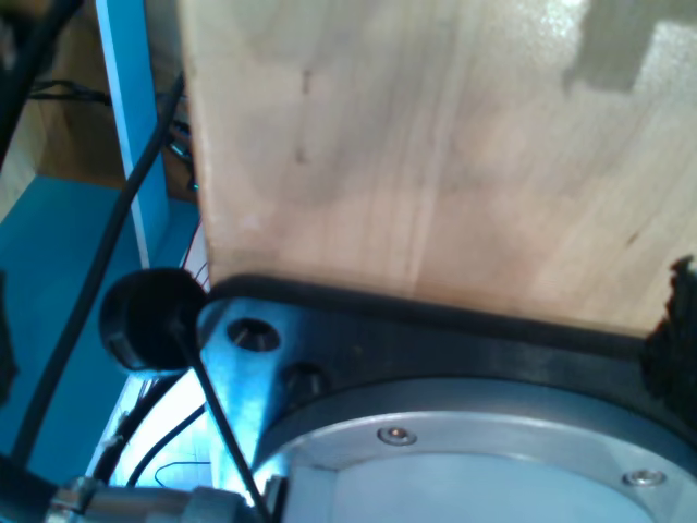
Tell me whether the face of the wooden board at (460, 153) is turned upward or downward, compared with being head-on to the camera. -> Down
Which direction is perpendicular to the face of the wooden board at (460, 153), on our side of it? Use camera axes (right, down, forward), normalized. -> (-0.13, 0.70, -0.70)
